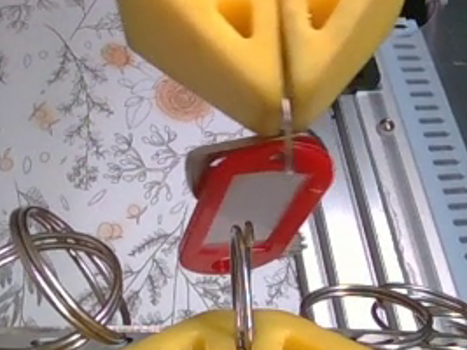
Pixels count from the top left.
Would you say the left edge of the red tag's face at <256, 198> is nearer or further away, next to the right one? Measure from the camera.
Nearer.
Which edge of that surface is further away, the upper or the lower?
The lower edge.
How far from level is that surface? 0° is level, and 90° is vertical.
89°.
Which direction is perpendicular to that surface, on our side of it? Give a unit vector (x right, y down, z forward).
(0.09, 0.86, -0.50)
